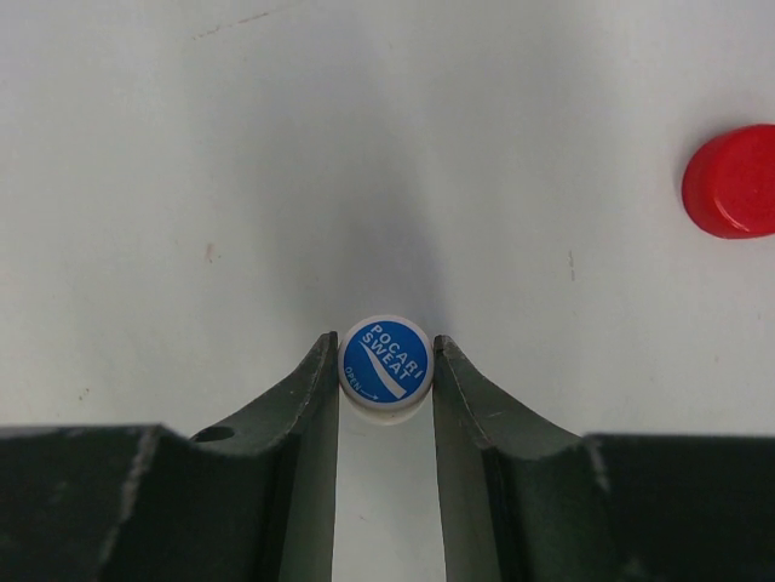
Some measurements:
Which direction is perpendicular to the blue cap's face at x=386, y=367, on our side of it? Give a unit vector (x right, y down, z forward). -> x=-0.05, y=-0.30, z=-0.95
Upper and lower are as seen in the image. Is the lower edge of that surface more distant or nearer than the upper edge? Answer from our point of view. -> nearer
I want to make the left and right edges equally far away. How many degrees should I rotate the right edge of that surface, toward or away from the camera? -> turn it 3° away from the camera
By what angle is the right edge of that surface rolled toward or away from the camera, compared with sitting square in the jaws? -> 2° toward the camera
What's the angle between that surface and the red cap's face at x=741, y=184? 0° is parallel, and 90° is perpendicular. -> 24°
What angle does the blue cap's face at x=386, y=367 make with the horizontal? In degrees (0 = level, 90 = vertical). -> 23°
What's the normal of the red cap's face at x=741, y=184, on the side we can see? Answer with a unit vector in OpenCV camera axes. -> x=-0.18, y=0.10, z=-0.98
